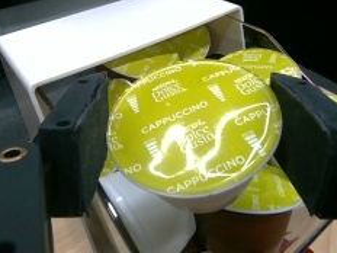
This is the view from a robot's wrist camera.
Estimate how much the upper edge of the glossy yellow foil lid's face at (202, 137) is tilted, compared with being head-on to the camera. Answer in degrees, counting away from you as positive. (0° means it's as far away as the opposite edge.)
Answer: 31
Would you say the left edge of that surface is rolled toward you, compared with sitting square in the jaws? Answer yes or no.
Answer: no
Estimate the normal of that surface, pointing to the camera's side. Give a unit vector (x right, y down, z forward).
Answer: (-0.17, -0.54, -0.82)
